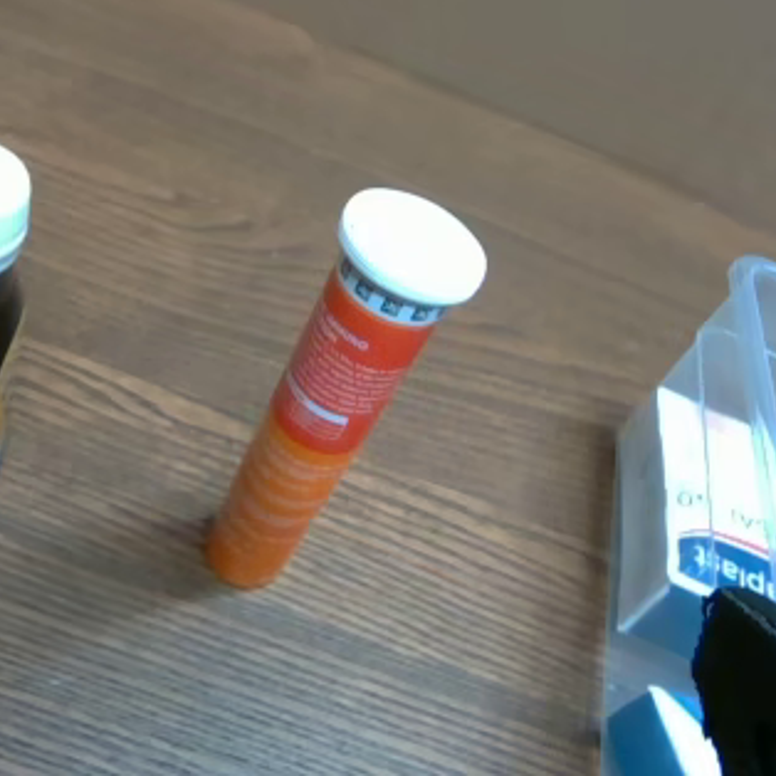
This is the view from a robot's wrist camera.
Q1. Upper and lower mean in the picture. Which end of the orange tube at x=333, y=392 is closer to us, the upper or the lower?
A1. The upper end.

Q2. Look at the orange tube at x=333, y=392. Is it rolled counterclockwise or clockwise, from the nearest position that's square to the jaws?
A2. Clockwise.

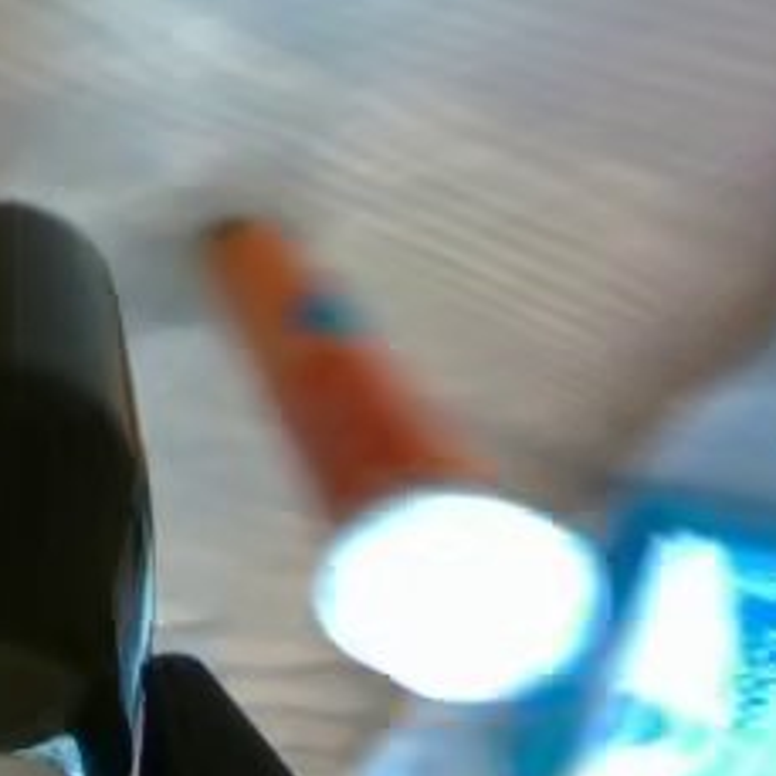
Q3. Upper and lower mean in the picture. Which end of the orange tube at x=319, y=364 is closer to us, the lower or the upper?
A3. The lower end.

